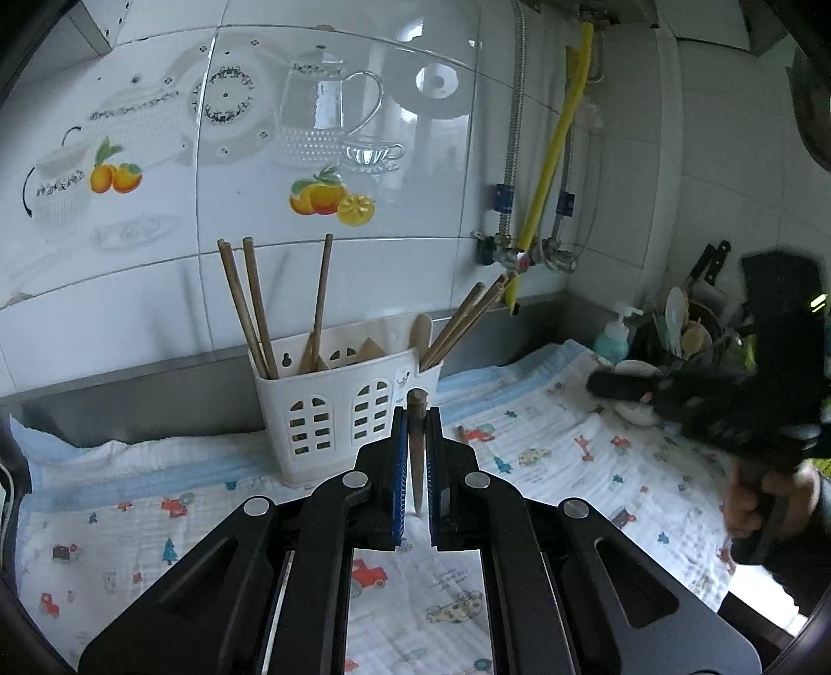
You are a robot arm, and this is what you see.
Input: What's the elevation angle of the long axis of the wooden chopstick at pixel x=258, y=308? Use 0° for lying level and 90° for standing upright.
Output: 84°.
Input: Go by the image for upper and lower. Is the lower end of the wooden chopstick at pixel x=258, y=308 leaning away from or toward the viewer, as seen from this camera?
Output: Away.
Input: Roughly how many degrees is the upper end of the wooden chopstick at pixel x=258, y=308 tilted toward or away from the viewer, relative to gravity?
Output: 4° toward.
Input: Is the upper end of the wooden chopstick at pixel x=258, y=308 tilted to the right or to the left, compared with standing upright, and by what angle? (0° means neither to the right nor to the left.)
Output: 5° left.
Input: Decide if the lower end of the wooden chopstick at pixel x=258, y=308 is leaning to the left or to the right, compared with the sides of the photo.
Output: Right.
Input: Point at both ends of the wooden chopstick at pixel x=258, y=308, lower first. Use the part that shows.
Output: x=275, y=379 and x=247, y=236
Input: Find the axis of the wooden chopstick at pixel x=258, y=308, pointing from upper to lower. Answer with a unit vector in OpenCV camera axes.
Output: x=-0.05, y=0.84, z=0.54
